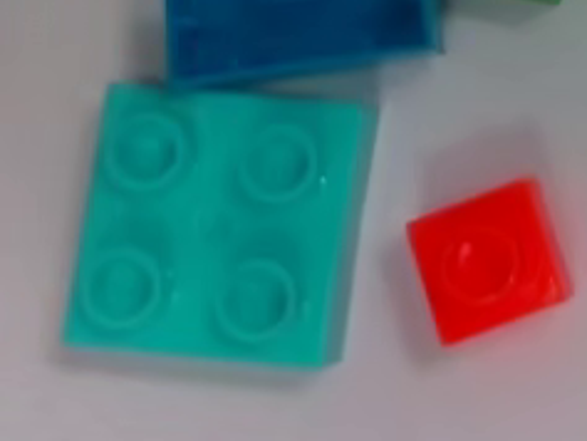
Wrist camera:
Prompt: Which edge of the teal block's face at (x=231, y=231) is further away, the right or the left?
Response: left

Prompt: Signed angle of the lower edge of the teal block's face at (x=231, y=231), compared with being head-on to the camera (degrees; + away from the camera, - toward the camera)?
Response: 1

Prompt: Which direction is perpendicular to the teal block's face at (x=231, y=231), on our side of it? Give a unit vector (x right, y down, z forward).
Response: x=-0.31, y=0.01, z=-0.95

